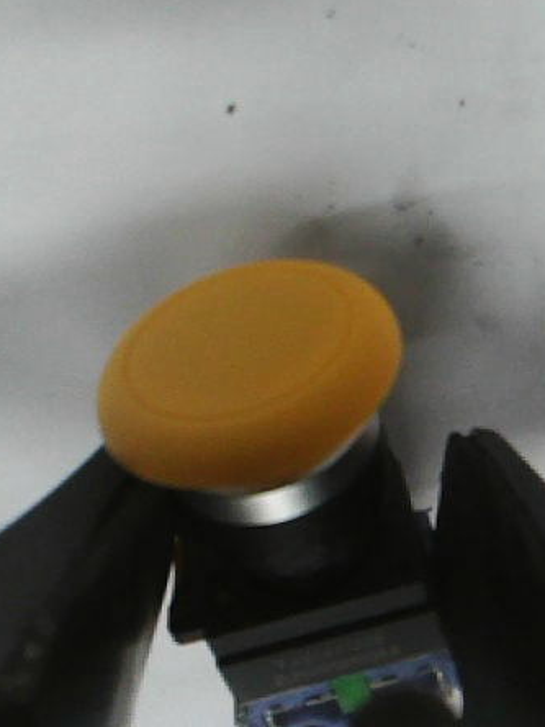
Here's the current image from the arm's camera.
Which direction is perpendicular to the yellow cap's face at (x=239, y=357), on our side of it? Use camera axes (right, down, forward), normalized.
(-0.19, -0.69, -0.69)

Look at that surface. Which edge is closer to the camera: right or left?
Right

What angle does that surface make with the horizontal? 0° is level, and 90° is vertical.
76 degrees

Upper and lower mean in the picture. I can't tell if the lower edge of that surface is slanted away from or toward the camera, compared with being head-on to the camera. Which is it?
Toward

